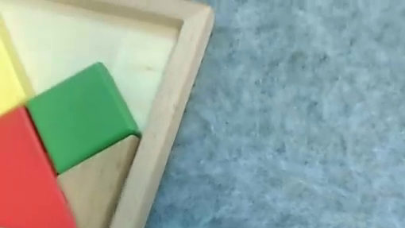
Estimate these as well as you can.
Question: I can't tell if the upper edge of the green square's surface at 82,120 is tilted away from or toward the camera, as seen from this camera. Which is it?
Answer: away

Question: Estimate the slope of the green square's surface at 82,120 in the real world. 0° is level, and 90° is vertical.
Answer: 1 degree

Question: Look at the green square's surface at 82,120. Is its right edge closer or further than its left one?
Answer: closer

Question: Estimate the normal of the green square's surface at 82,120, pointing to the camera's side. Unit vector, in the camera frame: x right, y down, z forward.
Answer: [-0.20, -0.37, -0.91]

